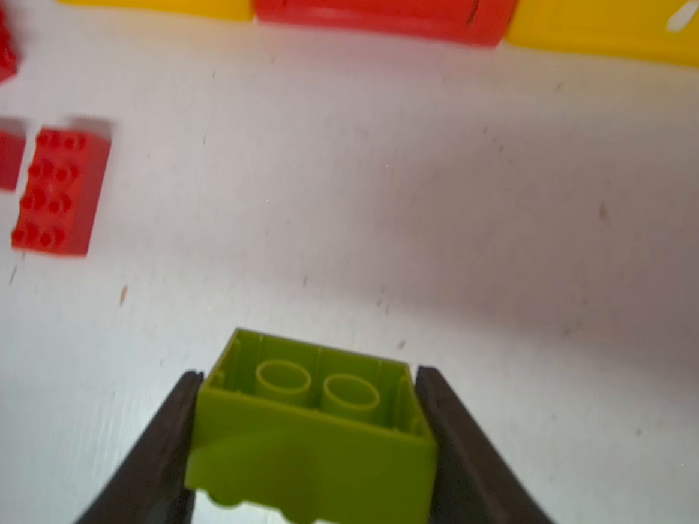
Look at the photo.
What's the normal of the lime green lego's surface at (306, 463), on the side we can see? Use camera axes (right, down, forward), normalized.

(-0.02, 0.31, -0.95)

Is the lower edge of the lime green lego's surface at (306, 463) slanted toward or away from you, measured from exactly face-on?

Away.

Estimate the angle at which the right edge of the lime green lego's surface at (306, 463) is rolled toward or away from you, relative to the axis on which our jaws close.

8° toward.

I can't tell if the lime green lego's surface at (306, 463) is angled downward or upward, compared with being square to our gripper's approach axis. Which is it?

Up.

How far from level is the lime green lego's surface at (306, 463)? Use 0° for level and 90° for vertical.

17°.

